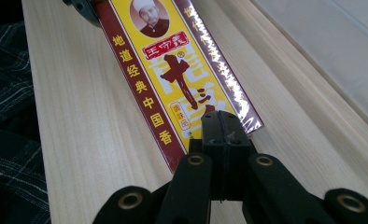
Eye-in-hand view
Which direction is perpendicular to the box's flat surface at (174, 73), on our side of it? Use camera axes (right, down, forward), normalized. (-0.12, -0.13, -0.98)
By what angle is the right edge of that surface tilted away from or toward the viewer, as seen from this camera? 10 deg toward the viewer.
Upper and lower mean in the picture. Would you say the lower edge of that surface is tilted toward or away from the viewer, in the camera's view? Toward the viewer.
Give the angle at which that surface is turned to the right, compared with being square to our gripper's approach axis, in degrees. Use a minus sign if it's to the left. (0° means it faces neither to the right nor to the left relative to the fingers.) -4
